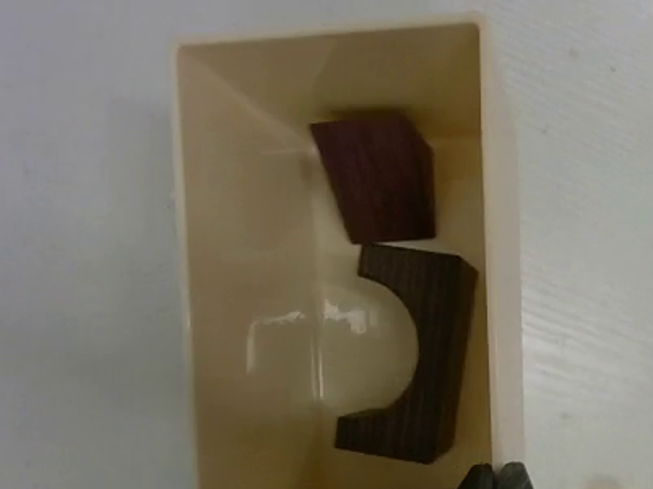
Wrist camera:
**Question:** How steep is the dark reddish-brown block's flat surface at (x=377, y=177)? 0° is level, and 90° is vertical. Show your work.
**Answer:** Normal (right, down, forward): [-0.14, 0.38, -0.91]
Up: [0.00, -0.11, -0.99]
Result: 30°

